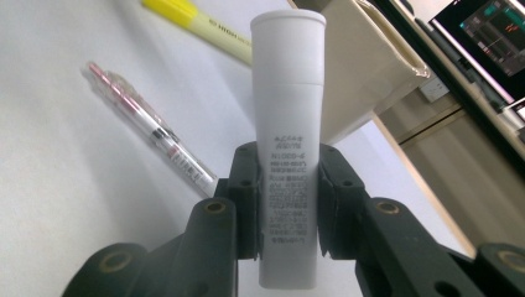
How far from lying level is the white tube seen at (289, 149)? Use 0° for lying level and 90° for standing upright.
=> 34°
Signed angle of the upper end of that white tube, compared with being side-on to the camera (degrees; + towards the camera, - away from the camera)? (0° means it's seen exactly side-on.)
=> 3
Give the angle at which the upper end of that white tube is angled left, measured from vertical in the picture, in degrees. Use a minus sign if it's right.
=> -1
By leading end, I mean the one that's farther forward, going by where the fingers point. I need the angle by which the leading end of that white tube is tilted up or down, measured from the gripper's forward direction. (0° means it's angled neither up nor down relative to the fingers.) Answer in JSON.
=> {"direction": "up", "degrees": 74}
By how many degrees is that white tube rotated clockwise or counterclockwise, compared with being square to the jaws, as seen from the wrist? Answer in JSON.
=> {"direction": "clockwise", "degrees": 1}
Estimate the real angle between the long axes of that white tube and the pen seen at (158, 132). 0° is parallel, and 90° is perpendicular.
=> 44°
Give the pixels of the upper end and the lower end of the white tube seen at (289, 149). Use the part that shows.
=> (292, 10) and (286, 288)
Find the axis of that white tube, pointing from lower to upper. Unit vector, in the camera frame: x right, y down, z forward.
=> (0.02, -1.00, -0.04)
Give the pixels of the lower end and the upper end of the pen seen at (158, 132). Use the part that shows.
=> (216, 192) and (90, 61)
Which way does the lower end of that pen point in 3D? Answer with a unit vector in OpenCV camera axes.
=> (0.69, 0.73, 0.05)
